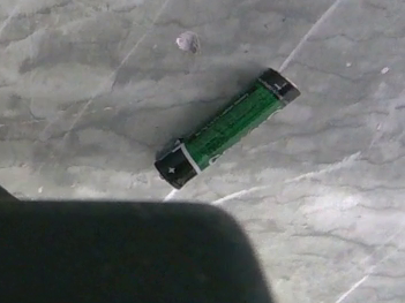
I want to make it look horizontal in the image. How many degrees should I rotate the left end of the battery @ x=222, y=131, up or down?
turn it 38° up

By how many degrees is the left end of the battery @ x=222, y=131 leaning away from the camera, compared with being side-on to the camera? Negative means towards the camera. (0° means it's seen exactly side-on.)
3

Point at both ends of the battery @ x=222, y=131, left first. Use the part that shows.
x=162, y=177 and x=287, y=80

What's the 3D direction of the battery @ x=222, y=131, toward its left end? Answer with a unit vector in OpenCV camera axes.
[-0.75, 0.65, 0.10]

